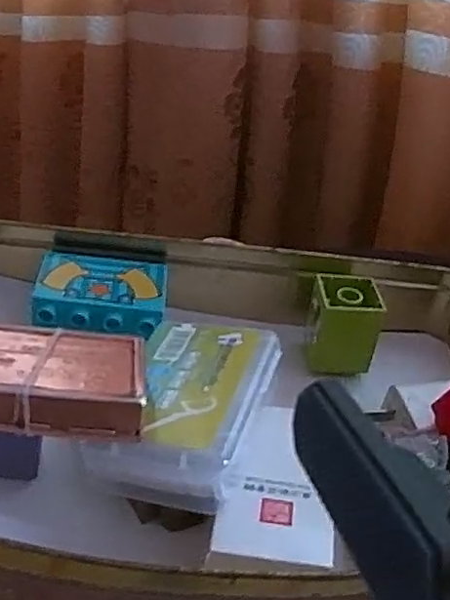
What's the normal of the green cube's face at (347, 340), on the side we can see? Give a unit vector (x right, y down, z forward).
(-0.01, 0.51, -0.86)

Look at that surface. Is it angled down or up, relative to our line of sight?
Down.

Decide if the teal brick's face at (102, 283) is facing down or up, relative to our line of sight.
Up.

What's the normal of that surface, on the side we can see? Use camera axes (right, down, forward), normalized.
(0.18, -0.78, -0.60)

